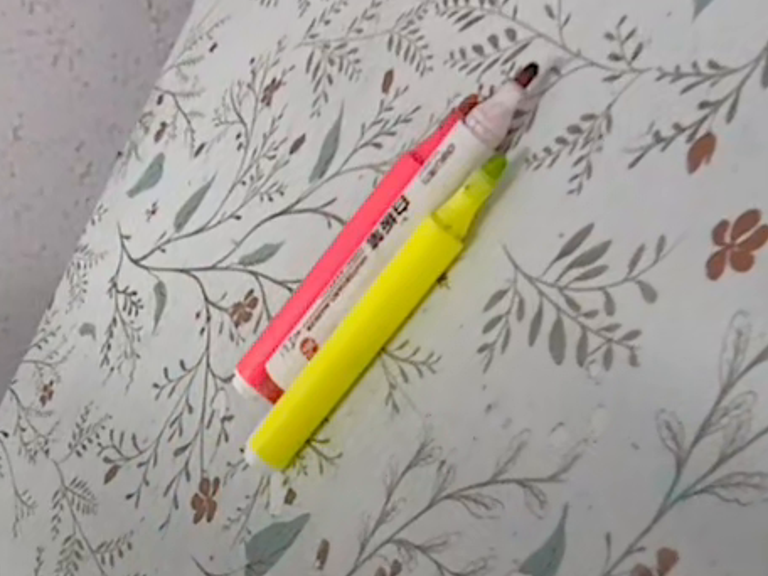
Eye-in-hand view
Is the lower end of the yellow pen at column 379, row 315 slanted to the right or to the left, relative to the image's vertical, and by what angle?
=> Left by 39°.
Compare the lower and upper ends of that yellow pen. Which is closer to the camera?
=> Upper.
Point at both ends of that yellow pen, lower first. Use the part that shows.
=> column 261, row 462 and column 504, row 159
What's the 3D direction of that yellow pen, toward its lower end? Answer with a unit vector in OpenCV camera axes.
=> [-0.64, 0.75, 0.16]
